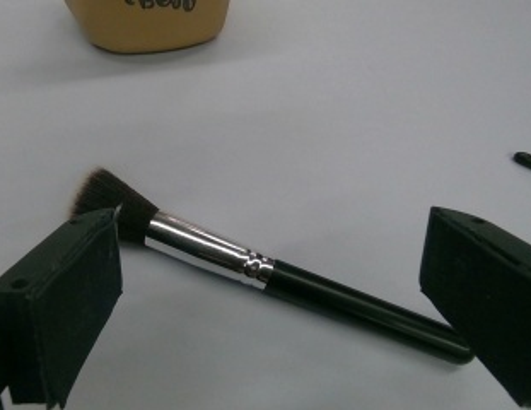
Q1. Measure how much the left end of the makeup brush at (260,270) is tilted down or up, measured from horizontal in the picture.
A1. 22° up.

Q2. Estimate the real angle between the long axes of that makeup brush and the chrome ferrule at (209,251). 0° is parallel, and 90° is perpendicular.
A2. 1°.

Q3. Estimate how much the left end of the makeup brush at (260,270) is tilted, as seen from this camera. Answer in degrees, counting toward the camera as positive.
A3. 3

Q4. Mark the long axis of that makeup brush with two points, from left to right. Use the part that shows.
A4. (76,197) and (473,354)

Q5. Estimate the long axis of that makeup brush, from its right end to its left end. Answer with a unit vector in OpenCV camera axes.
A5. [-0.93, -0.36, 0.01]

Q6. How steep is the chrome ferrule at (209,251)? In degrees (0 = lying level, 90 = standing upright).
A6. 0°.

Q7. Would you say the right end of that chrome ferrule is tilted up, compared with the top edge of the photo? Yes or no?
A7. No.

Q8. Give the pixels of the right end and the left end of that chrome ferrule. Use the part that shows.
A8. (270,275) and (148,226)

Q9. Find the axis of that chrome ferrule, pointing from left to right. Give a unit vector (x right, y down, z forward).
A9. [0.93, 0.36, -0.03]

